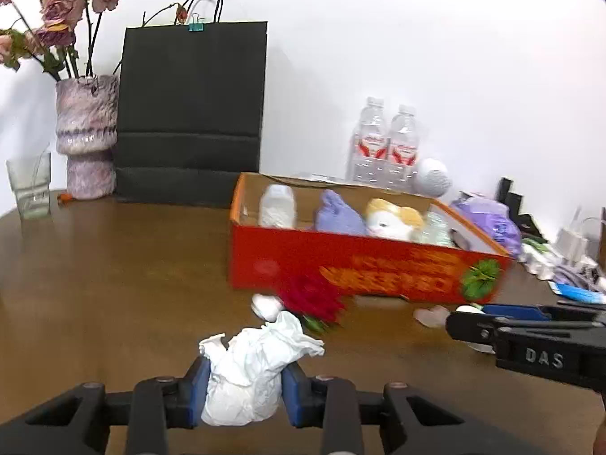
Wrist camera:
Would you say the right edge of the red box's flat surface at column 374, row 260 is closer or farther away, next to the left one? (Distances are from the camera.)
farther away

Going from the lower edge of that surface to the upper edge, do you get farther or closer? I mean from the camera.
closer

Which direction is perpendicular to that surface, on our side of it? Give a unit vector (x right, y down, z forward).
(0.12, 0.41, -0.90)

